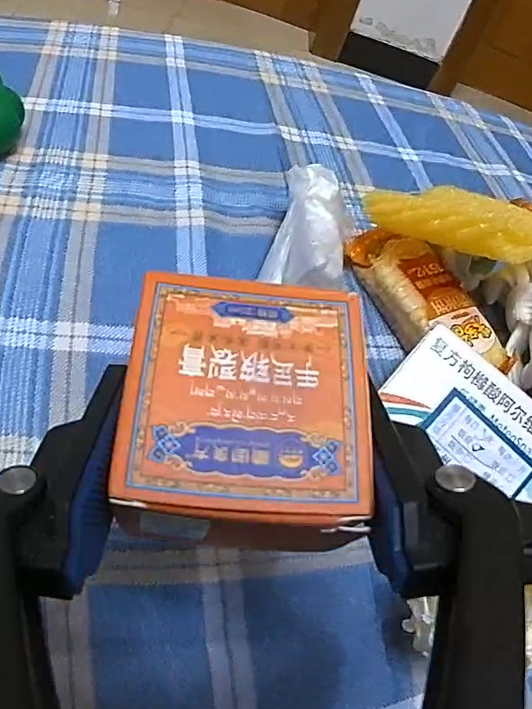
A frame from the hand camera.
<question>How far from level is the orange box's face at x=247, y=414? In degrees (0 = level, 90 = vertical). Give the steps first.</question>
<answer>Normal (right, down, forward): (0.14, -0.45, -0.88)
Up: (0.28, -0.50, -0.82)
Result: 10 degrees.</answer>
